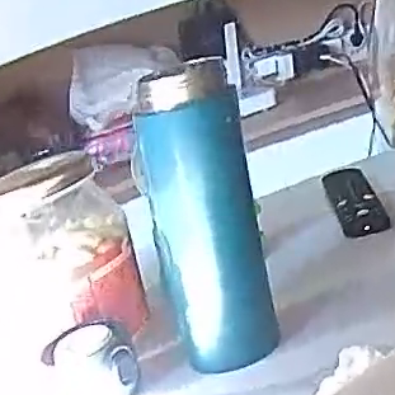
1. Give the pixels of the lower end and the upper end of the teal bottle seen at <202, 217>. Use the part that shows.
<238, 368> and <175, 66>
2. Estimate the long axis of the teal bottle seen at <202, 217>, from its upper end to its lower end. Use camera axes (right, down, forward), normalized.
[0.24, 0.95, 0.21]
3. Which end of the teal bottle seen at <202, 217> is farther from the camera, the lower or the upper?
The lower end.
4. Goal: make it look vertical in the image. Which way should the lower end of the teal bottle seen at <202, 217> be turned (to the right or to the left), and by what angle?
Turn it to the left by 12°.
